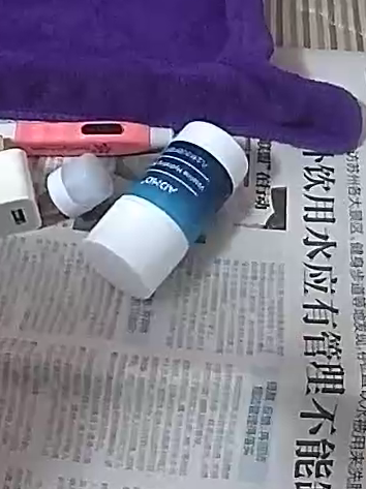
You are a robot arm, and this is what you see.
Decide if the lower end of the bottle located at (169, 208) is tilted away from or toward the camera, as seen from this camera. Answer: Toward
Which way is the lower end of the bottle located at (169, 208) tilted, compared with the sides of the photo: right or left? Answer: Left
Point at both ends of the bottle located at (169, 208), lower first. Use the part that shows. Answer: (108, 281) and (229, 134)
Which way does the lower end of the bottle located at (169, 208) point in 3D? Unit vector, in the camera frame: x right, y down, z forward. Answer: x=-0.57, y=0.73, z=-0.38
